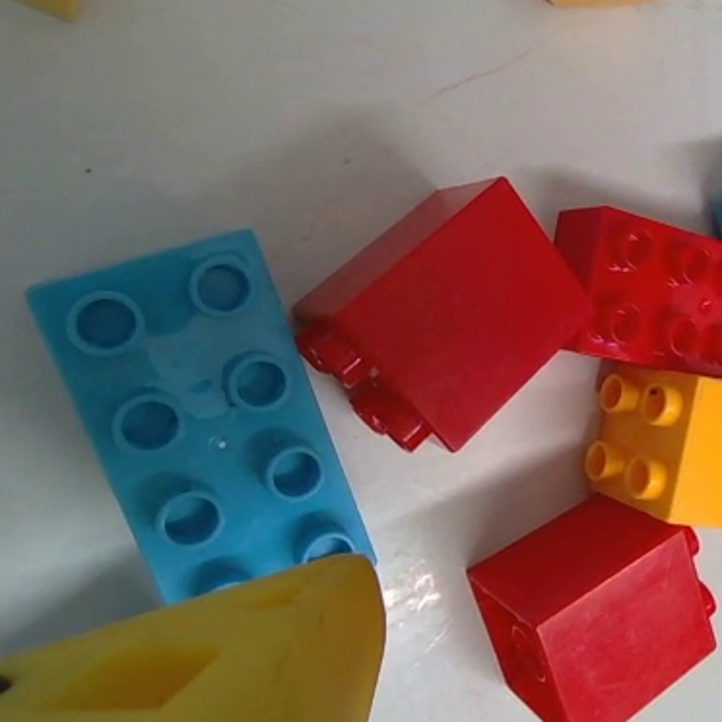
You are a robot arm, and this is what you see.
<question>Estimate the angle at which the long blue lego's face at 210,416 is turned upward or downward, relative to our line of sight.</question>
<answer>Downward by 9°</answer>
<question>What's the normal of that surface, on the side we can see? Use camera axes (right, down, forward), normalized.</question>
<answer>(0.28, 0.10, -0.95)</answer>
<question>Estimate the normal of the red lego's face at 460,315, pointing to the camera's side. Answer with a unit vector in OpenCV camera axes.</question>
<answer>(0.27, 0.10, -0.96)</answer>
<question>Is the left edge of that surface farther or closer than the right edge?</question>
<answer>Closer</answer>
